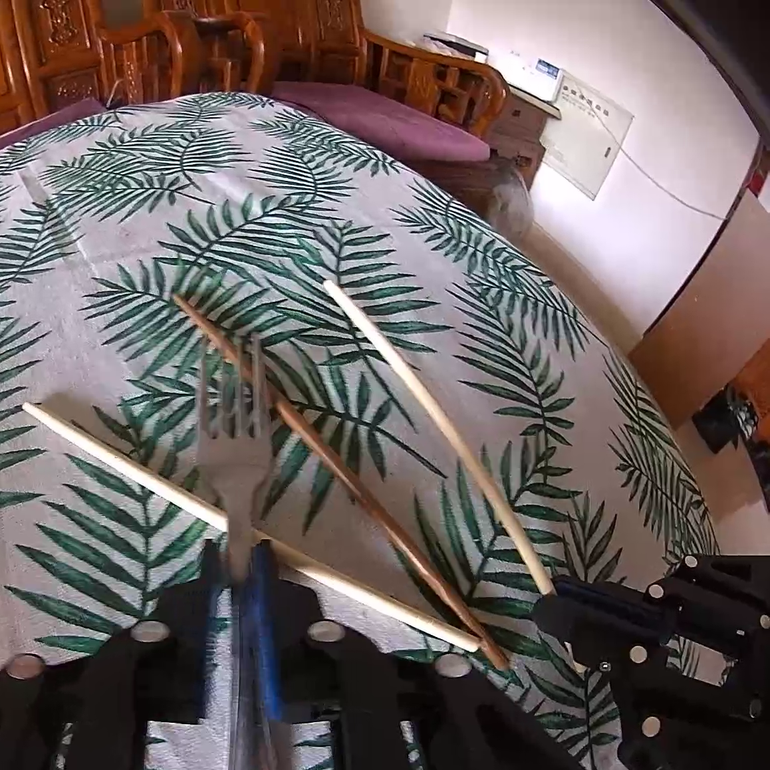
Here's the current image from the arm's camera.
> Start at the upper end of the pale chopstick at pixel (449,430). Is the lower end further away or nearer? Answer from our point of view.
Nearer
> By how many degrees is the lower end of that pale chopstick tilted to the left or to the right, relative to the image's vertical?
Right by 36 degrees
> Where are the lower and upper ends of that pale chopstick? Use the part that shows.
(550,595) and (324,281)
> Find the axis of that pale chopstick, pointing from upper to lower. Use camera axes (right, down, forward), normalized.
x=0.58, y=0.73, z=-0.36
